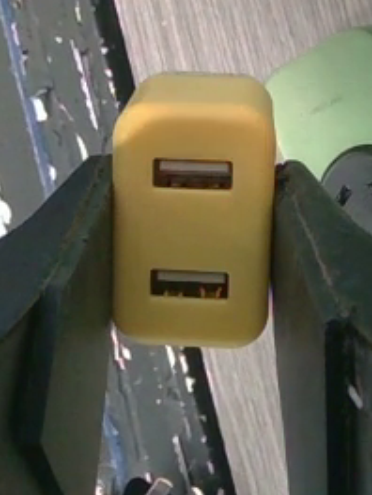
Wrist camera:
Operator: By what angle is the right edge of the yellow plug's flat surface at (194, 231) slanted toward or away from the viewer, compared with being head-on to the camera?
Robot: Toward the viewer by 5 degrees
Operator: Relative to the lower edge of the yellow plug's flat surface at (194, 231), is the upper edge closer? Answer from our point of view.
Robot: Yep
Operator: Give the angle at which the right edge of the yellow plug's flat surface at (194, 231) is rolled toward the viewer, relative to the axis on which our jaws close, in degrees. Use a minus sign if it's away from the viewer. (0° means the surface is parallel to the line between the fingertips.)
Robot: 4
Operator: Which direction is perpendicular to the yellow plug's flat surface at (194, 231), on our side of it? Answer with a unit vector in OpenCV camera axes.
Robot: x=-0.09, y=0.33, z=-0.94
